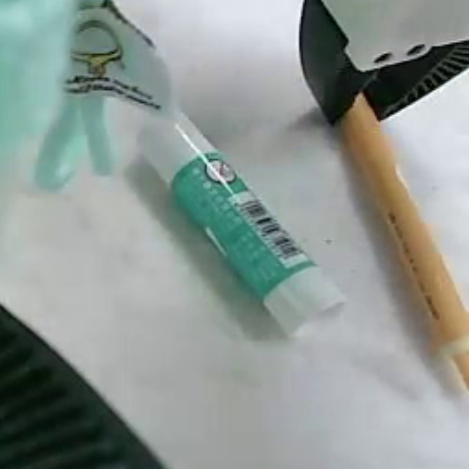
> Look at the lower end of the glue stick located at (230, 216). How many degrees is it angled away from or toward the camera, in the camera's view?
toward by 26 degrees
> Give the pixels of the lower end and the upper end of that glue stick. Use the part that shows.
(317, 319) and (151, 122)
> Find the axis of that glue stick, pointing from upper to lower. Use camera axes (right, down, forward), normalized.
[0.55, 0.73, -0.41]
